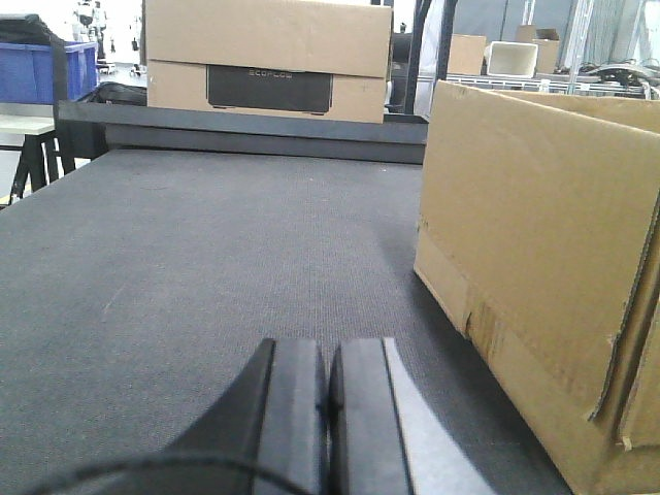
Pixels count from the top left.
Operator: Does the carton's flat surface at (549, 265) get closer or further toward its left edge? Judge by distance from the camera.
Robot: further
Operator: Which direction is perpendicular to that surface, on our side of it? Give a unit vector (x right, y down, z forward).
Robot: x=-0.99, y=0.03, z=-0.15
